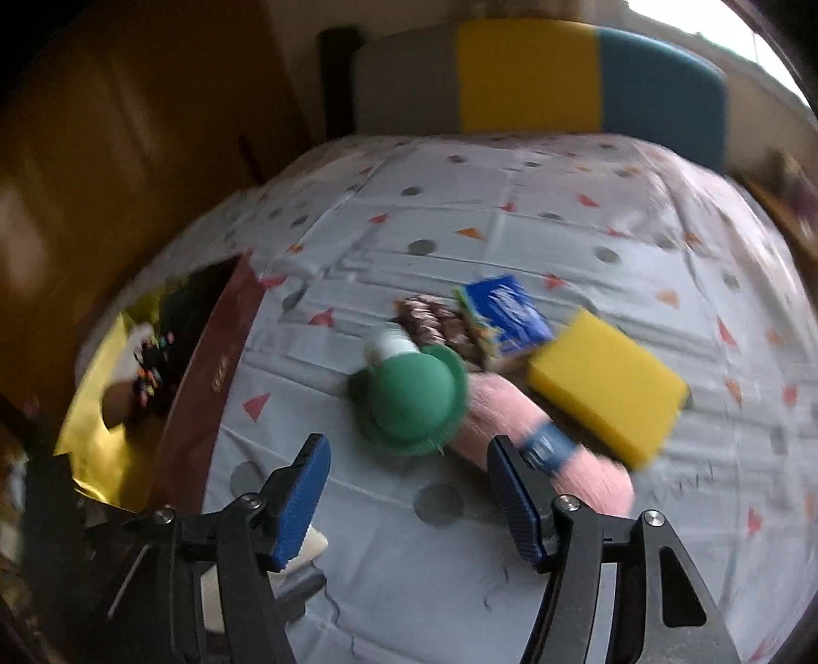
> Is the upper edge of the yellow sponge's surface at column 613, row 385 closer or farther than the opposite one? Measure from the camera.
Farther.
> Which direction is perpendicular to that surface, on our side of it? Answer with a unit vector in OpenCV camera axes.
(-0.21, -0.63, -0.75)
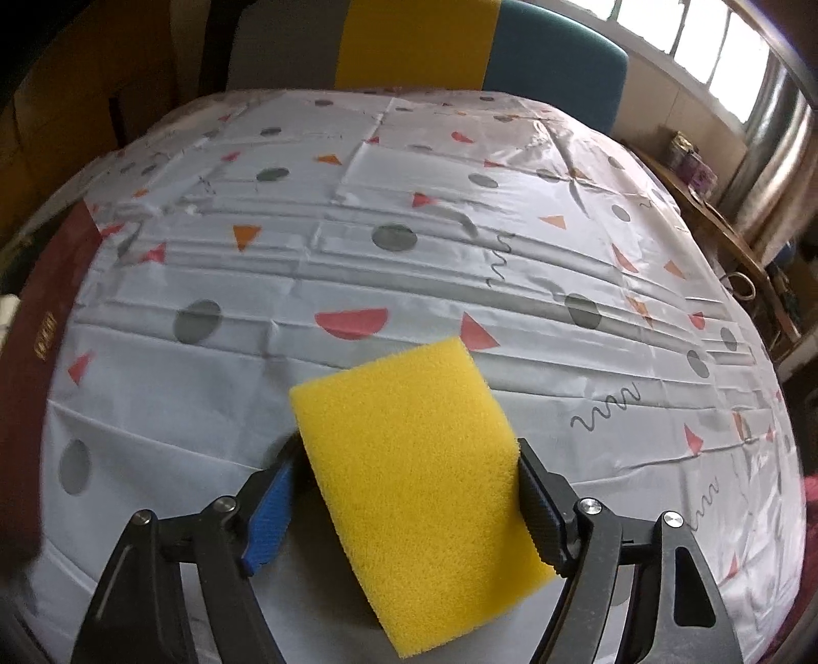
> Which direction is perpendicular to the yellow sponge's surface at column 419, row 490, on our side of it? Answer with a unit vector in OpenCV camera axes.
(0.09, -0.54, -0.83)
